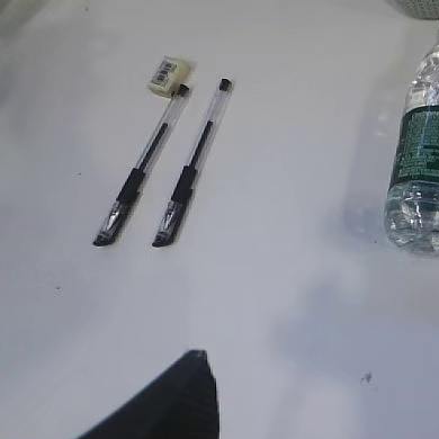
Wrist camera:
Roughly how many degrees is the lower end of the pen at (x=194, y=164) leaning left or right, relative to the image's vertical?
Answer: 22 deg left
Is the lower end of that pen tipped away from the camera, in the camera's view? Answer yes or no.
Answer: no
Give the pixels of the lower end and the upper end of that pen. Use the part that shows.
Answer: (x=160, y=248) and (x=229, y=79)
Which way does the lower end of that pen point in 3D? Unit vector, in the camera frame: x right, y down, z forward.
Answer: x=-0.34, y=0.90, z=-0.29
